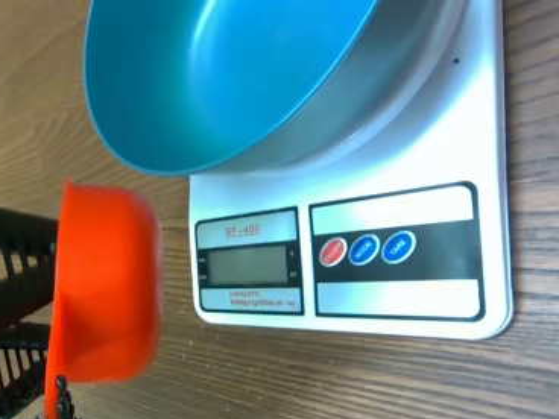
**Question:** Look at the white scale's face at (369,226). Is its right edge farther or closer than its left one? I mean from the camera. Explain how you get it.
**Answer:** Normal (right, down, forward): (-0.52, -0.07, -0.85)
Result: Closer.

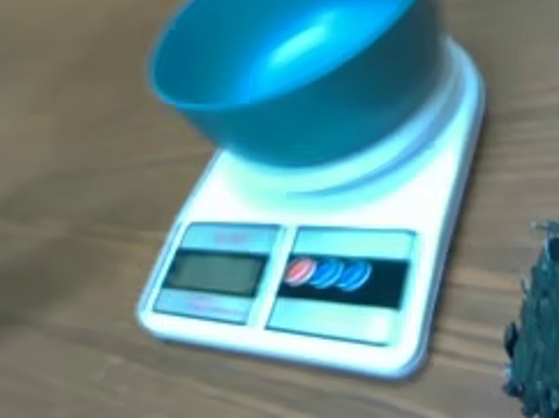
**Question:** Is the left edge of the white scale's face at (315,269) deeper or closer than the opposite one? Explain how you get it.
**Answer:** Normal (right, down, forward): (-0.46, -0.57, -0.68)
Result: Deeper.

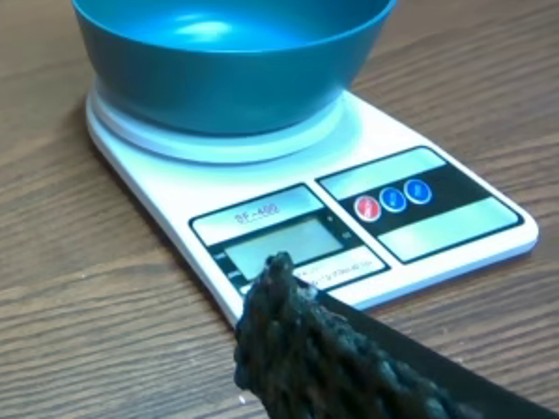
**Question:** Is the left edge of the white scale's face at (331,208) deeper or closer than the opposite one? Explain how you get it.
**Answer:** Normal (right, down, forward): (0.21, -0.66, -0.72)
Result: Closer.

